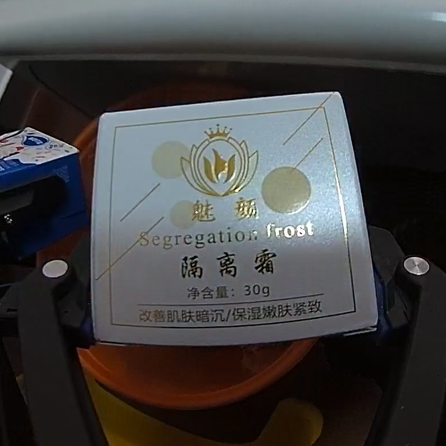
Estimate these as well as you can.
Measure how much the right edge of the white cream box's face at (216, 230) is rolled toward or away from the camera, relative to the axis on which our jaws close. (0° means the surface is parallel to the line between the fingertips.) 6 deg toward
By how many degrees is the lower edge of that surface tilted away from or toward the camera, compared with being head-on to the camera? 8 deg toward
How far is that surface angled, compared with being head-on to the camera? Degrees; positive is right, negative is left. -9
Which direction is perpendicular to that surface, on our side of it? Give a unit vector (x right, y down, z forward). x=-0.13, y=-0.16, z=-0.98
